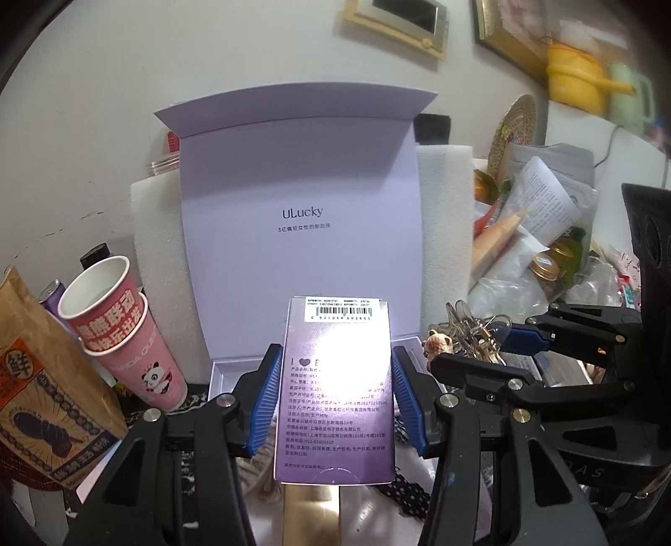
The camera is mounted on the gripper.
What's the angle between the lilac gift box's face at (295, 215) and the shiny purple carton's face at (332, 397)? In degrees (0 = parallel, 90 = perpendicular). 49°
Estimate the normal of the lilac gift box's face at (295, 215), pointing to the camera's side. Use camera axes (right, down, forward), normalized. [0.15, 0.19, -0.97]
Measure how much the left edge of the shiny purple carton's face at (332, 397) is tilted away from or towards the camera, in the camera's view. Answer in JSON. {"direction": "towards", "degrees": 2}
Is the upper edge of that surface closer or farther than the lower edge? farther
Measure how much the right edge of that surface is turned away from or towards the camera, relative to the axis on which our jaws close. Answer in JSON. {"direction": "away", "degrees": 2}
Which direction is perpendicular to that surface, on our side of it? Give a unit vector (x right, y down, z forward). [0.05, -0.61, -0.79]
